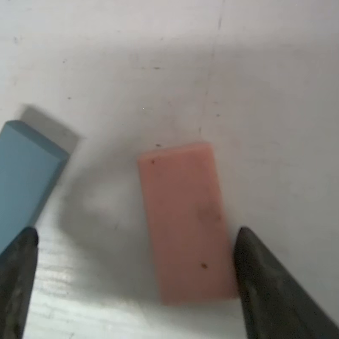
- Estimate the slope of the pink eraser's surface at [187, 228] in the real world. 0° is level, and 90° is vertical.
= 1 degree
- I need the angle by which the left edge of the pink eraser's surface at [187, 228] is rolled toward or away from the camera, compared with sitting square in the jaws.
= away from the camera by 7 degrees
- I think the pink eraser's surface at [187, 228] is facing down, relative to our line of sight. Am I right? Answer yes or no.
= yes
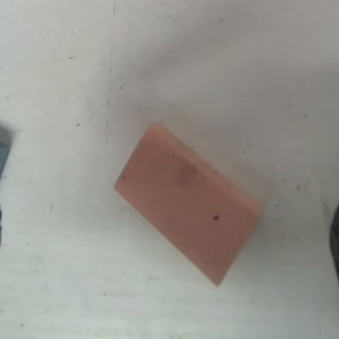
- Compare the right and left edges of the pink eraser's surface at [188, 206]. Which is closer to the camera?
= the right edge
